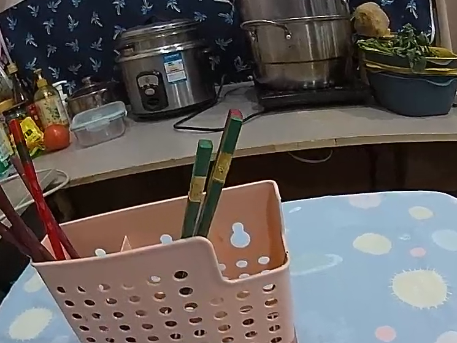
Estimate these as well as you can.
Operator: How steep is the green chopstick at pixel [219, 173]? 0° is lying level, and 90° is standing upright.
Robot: 63°
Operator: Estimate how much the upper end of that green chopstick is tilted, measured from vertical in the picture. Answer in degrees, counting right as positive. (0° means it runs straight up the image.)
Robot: 17
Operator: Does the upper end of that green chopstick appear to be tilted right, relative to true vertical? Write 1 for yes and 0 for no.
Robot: 1
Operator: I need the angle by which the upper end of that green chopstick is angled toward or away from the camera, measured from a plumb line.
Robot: toward the camera by 7°
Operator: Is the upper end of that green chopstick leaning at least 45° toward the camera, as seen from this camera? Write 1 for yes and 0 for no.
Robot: 0
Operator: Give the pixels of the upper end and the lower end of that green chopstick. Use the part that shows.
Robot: [237, 110] and [200, 236]
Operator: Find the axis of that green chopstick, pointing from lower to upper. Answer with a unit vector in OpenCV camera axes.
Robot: x=0.27, y=-0.86, z=-0.43
